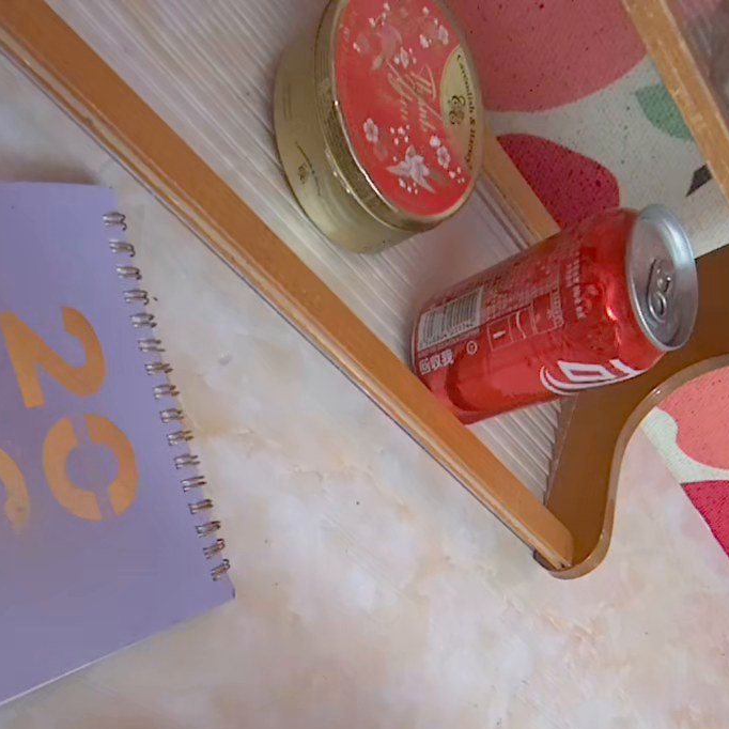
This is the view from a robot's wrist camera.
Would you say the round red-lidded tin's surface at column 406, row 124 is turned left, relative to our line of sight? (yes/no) No.
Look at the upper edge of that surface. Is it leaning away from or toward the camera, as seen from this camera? Away.
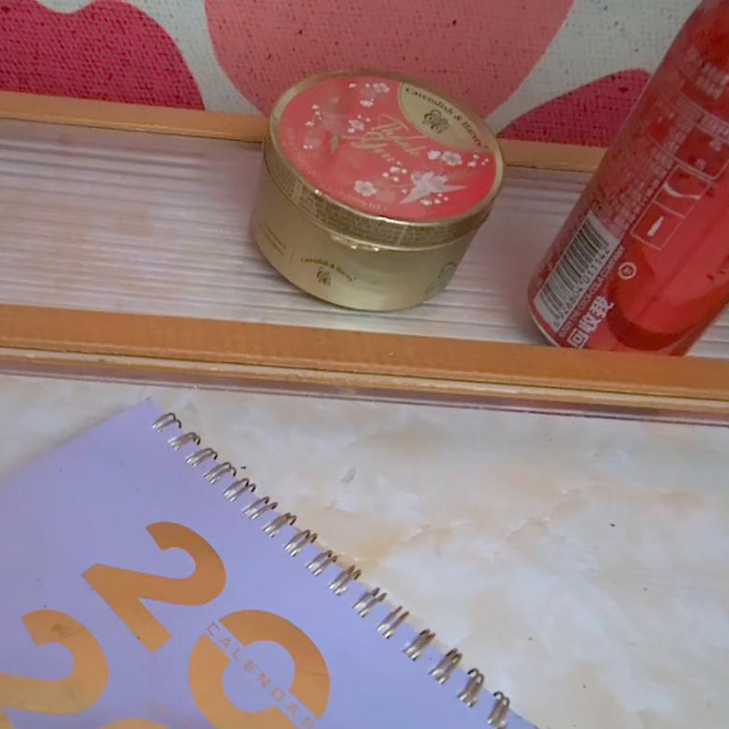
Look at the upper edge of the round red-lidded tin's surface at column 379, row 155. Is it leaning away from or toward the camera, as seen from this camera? Away.
